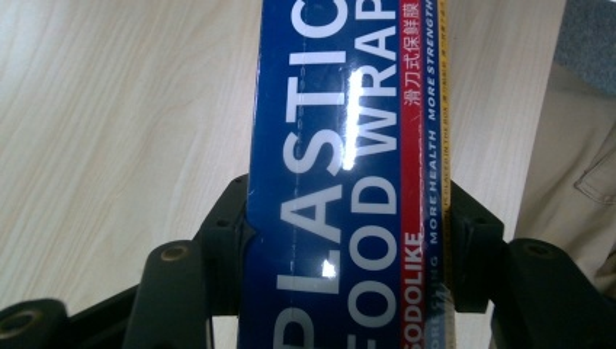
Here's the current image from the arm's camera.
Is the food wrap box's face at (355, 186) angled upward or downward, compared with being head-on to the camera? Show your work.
Normal (right, down, forward): (-0.13, -0.18, -0.97)
Result: upward
